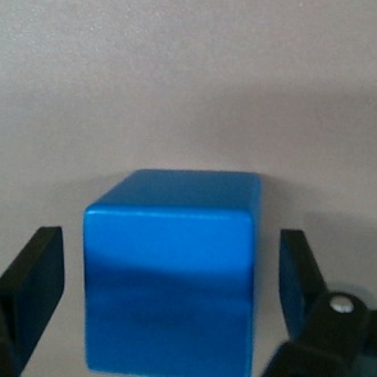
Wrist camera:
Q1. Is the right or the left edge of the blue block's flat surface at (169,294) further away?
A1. left

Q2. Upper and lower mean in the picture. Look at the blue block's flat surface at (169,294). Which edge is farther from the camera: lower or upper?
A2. lower

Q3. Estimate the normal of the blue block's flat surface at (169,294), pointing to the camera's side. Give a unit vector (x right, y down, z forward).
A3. (-0.16, 0.24, -0.96)

